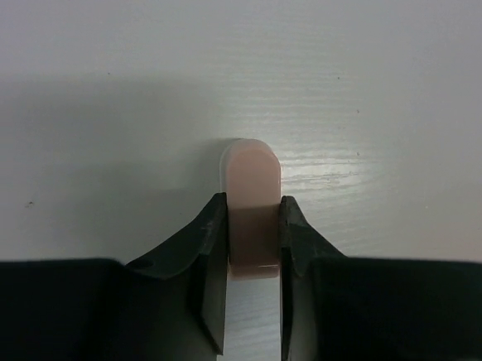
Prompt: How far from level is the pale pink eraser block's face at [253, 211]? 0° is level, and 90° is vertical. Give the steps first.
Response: Normal (right, down, forward): [-0.01, 0.22, -0.98]
Up: [0.12, 0.07, -0.99]
Result: 11°

